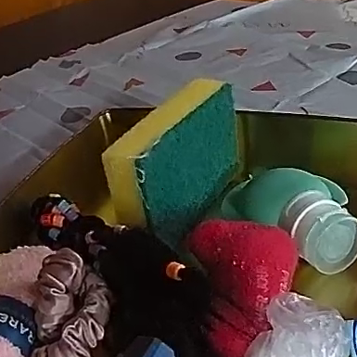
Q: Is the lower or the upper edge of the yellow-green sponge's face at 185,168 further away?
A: lower
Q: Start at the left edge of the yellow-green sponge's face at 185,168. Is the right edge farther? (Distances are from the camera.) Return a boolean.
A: true
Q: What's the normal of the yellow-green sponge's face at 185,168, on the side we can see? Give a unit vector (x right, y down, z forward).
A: (0.80, 0.15, -0.58)
